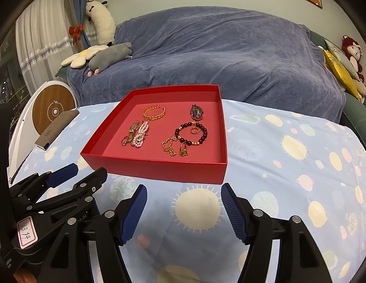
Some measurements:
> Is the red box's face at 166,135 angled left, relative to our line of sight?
Yes.
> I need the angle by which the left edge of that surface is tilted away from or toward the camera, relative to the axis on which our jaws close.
Away from the camera by 6°.
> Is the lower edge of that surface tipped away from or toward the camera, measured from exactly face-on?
Toward the camera.
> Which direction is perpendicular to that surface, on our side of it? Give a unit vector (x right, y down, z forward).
x=-0.11, y=-0.70, z=-0.70
